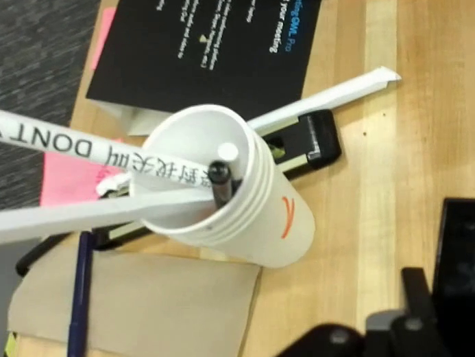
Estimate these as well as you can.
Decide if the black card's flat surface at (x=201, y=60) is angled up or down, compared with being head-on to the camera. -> Up
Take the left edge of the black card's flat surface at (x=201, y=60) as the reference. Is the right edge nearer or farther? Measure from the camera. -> Nearer
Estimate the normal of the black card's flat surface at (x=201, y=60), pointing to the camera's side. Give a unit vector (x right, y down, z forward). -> (-0.18, -0.43, -0.88)
